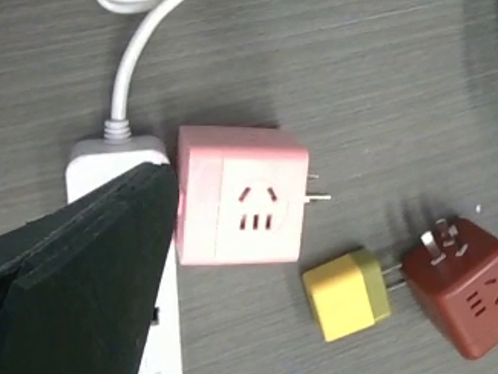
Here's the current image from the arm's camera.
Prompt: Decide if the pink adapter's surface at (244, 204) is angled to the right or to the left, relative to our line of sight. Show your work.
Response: Normal (right, down, forward): (0.18, 0.28, -0.94)
Result: Right.

